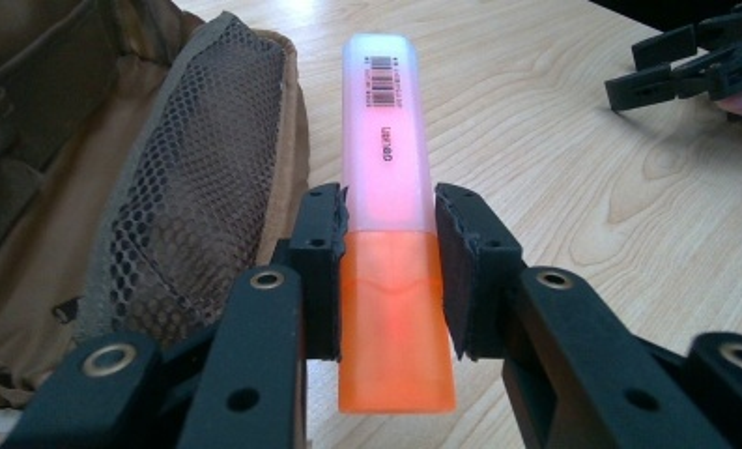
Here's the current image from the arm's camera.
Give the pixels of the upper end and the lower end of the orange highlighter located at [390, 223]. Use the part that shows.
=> [382, 32] and [398, 413]
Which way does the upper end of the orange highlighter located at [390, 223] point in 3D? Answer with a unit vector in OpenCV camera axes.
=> x=-0.02, y=-0.92, z=0.39
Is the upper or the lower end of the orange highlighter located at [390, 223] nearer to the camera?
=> lower
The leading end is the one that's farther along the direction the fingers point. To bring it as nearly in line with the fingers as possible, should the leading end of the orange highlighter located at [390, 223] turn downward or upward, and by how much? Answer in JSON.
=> {"turn": "down", "degrees": 50}
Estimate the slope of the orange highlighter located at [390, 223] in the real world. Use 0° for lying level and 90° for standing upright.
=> 16°
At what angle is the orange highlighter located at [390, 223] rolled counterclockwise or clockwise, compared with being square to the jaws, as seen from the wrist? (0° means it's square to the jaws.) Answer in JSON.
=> {"direction": "CCW", "degrees": 1}
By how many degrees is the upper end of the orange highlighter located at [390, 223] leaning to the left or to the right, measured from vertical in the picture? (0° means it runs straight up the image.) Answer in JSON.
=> {"direction": "left", "degrees": 2}
